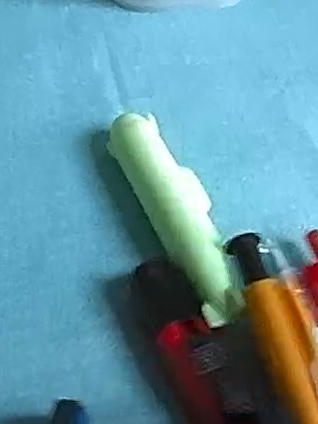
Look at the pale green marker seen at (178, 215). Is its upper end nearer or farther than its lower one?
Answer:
Farther
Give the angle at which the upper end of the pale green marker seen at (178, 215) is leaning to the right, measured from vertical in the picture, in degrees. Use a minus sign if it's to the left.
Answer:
-28
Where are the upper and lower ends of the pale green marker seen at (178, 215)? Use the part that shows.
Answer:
(123, 113) and (233, 318)
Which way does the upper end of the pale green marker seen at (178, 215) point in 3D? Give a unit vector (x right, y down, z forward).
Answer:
[-0.41, -0.78, 0.47]
